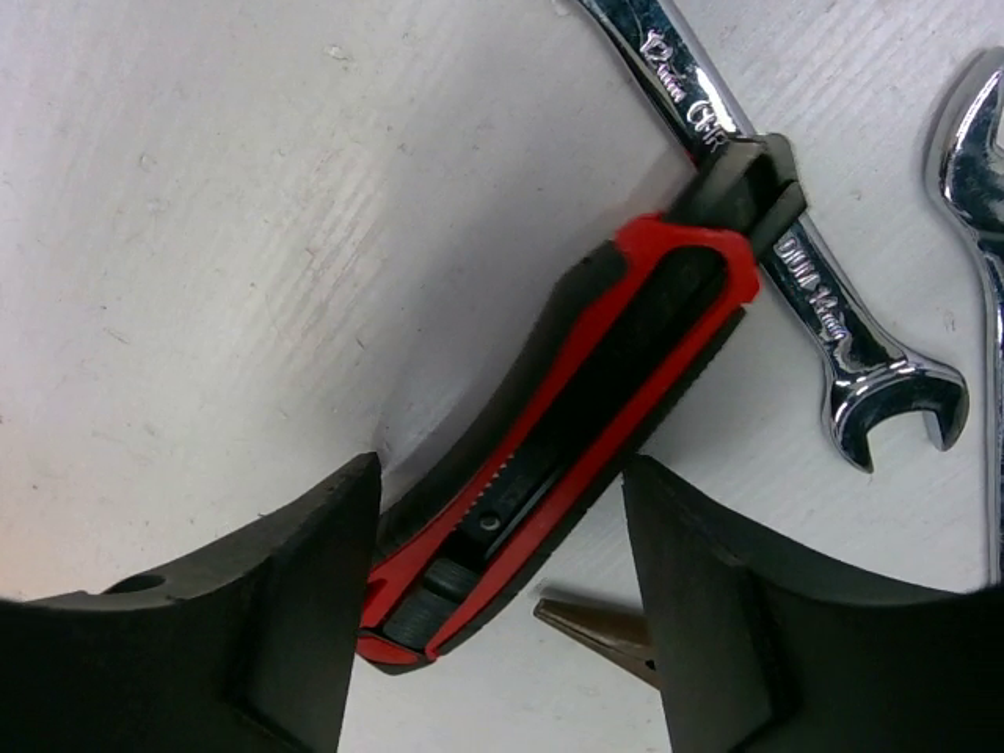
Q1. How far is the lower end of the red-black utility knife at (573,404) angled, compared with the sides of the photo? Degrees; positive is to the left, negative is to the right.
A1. 39

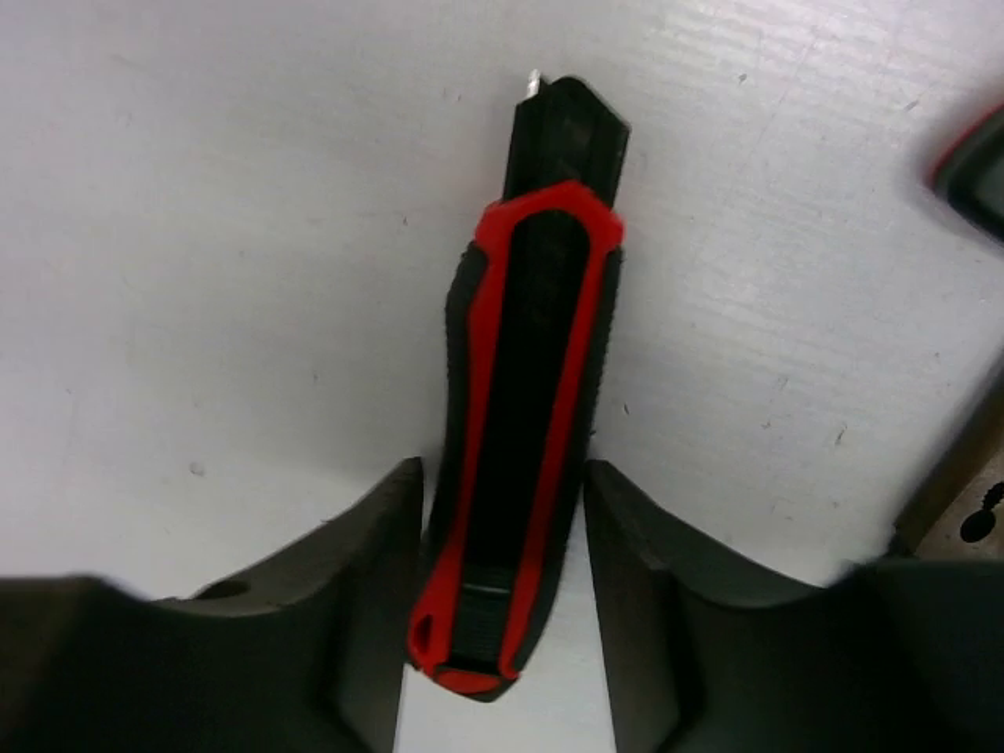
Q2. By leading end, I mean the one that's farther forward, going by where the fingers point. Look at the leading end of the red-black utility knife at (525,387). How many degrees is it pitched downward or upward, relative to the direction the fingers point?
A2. 67 degrees up.

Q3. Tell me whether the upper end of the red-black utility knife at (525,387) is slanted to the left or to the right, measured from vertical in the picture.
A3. Right.

